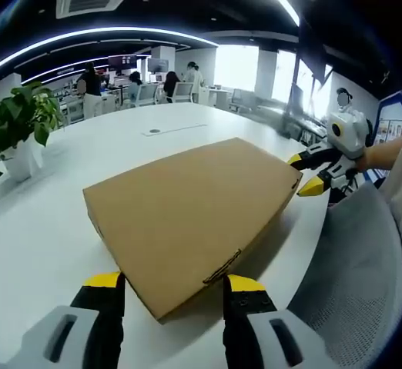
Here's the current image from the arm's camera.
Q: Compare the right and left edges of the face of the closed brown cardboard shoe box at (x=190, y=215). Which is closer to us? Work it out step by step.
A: Normal (right, down, forward): [0.14, -0.79, -0.60]
Result: the left edge
